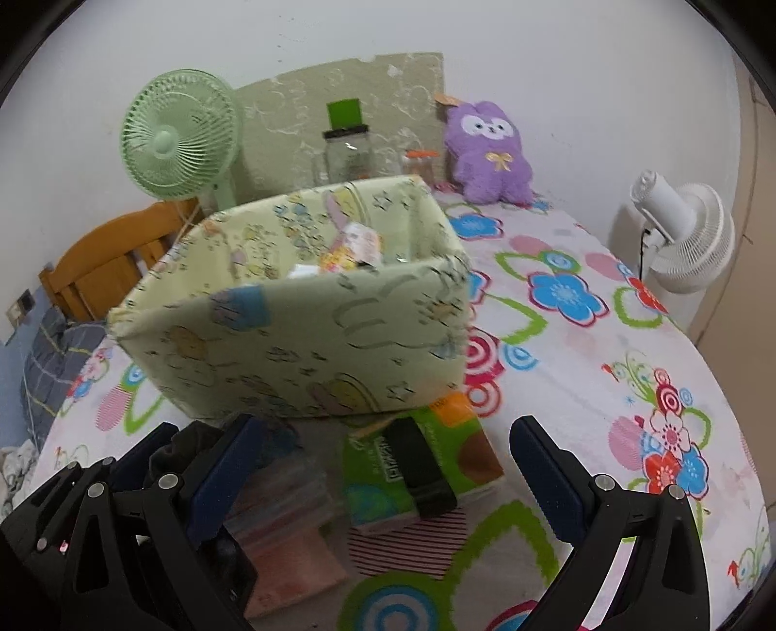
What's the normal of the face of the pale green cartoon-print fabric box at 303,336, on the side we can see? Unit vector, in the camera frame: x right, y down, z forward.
(0.07, 0.64, -0.77)
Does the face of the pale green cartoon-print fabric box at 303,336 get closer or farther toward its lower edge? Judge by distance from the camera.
Farther
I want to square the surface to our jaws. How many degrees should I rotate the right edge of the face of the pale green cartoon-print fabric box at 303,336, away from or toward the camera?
Turn it 3 degrees toward the camera
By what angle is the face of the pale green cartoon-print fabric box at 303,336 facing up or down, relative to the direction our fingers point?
28 degrees down
